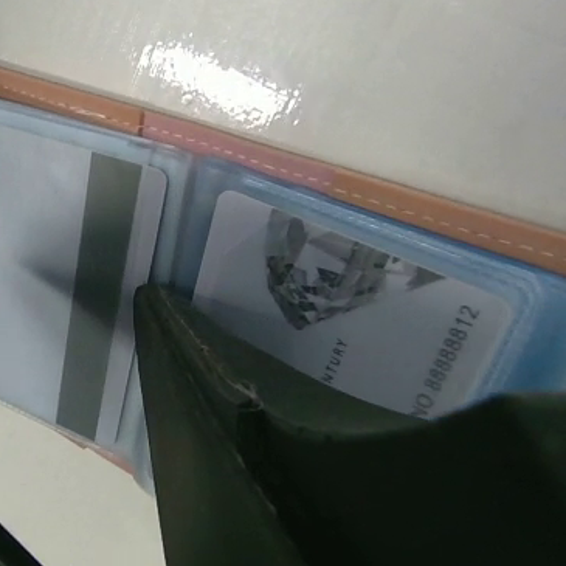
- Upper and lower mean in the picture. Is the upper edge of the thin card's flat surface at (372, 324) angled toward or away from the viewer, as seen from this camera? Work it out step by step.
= Normal (right, down, forward): [-0.24, 0.36, -0.90]
Result: toward the viewer
